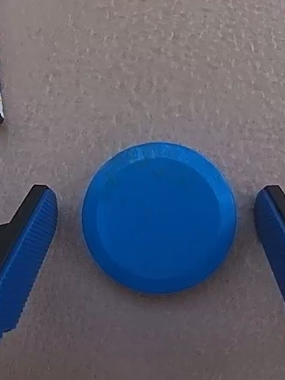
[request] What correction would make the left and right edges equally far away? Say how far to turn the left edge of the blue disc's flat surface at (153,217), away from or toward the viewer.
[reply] turn it 3 degrees toward the viewer
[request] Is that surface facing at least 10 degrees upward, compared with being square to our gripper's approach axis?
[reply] yes
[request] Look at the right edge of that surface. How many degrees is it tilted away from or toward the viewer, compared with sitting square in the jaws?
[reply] 3 degrees toward the viewer
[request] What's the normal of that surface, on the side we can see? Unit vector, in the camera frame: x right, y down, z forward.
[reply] x=-0.08, y=0.00, z=-1.00
